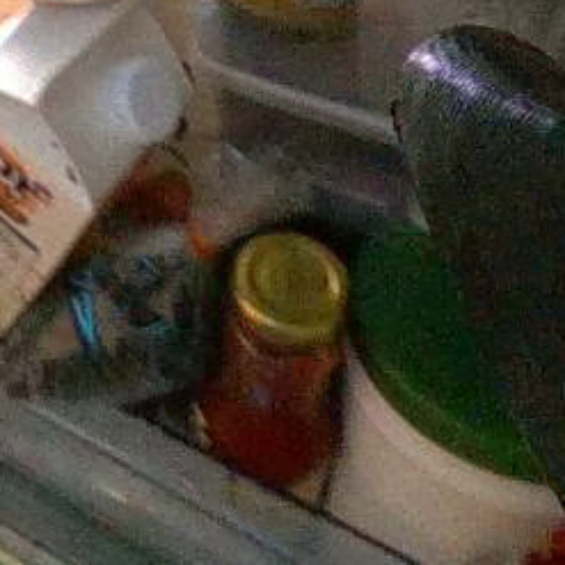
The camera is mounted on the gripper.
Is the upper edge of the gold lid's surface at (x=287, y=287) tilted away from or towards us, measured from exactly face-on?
Away.
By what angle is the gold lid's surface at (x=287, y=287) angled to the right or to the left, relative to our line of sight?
Right by 3 degrees.
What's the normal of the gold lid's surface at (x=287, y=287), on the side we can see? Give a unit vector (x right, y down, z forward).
x=0.05, y=-0.44, z=-0.90
